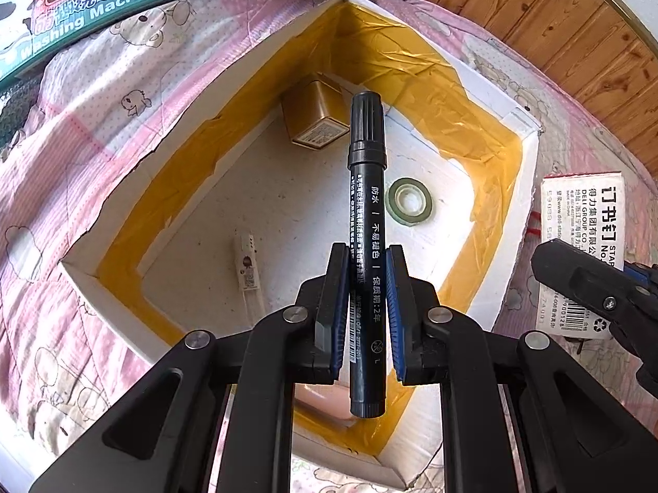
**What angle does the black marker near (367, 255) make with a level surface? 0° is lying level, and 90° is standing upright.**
8°

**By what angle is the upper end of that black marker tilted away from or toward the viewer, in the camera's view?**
4° away from the viewer

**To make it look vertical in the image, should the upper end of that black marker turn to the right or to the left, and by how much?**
Turn it 1° to the right

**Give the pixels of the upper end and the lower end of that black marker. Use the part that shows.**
(365, 91) and (369, 417)

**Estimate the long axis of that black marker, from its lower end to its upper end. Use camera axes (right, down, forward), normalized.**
(0.01, -1.00, 0.08)

